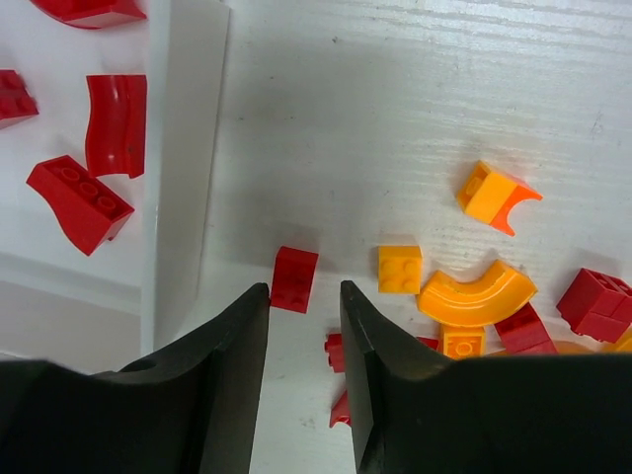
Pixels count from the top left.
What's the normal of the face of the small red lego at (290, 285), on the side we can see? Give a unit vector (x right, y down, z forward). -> [-0.14, 0.29, -0.95]
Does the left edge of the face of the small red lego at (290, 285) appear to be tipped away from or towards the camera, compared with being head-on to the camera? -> away
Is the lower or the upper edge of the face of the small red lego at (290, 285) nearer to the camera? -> upper
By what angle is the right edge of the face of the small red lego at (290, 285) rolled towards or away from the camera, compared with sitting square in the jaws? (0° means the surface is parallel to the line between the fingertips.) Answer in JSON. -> {"direction": "towards", "degrees": 8}
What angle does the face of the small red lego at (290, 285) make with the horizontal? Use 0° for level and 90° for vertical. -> 8°
